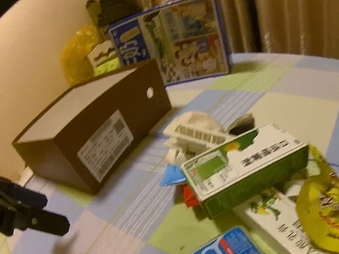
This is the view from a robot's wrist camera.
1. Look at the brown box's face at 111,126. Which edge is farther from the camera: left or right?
Right
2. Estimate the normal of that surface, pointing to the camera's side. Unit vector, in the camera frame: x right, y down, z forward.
(0.78, 0.01, -0.63)
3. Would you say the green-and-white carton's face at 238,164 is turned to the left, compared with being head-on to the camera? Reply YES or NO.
YES
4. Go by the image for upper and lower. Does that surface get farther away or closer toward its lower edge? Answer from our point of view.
Closer
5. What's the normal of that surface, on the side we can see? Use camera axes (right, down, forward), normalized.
(-0.35, -0.80, -0.48)
